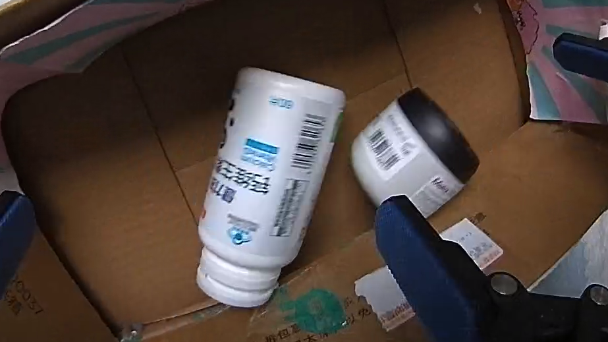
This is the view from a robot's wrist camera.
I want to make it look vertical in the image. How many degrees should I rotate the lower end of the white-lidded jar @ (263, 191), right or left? turn it 13 deg right
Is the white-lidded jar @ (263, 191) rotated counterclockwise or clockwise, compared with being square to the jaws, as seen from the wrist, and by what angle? 10 deg clockwise
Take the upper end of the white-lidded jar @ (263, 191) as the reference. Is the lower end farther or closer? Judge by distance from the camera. farther
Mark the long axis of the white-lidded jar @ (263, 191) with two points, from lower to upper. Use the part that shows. (233, 306) and (287, 75)
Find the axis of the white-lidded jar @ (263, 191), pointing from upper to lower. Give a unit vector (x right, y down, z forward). x=-0.22, y=0.95, z=0.24
